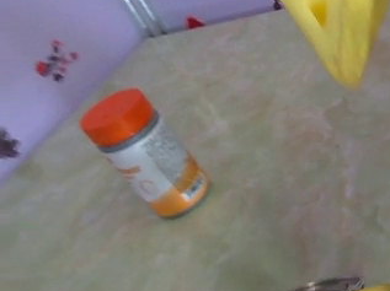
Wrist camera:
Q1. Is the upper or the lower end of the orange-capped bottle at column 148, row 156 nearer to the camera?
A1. The upper end

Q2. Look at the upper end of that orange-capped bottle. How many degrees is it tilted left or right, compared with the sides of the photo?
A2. Left by 39°

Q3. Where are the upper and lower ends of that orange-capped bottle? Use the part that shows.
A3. column 102, row 100 and column 191, row 209

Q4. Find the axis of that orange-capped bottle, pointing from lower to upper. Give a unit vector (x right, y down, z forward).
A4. x=-0.50, y=-0.74, z=-0.44

